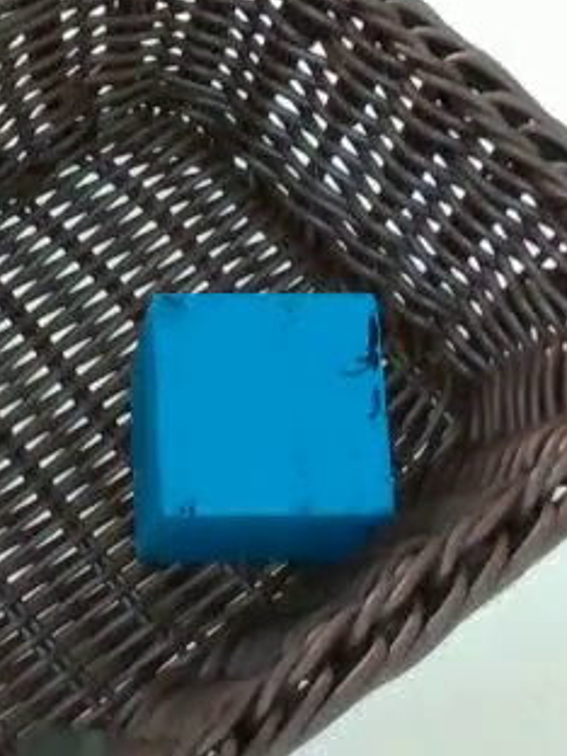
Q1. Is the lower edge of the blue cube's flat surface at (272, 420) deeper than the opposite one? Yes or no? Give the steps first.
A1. Normal (right, down, forward): x=0.10, y=-0.44, z=-0.89
Result: No.

